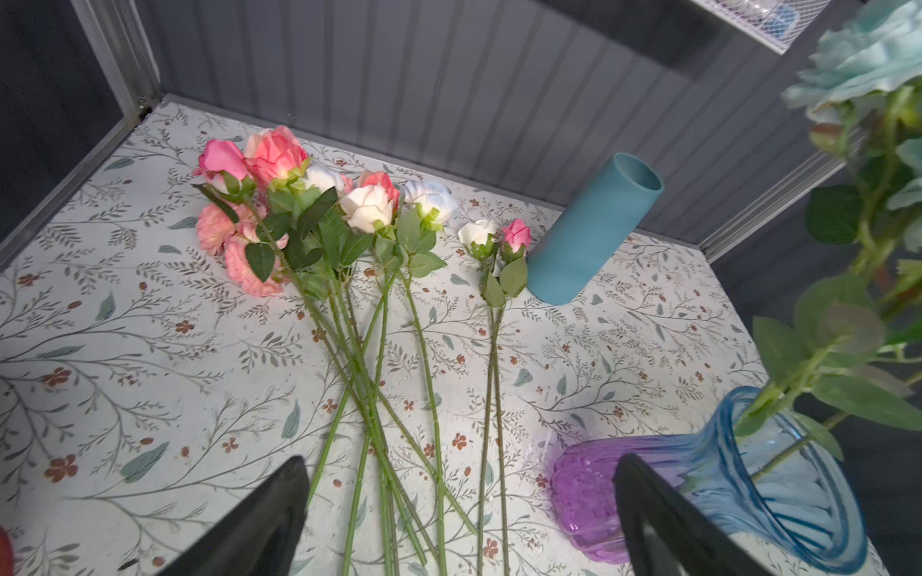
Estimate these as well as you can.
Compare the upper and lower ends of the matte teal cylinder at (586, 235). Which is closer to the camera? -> upper
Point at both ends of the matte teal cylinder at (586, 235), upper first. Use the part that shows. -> (648, 166) and (533, 294)
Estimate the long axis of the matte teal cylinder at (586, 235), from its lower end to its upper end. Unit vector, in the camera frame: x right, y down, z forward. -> x=0.38, y=-0.57, z=-0.73
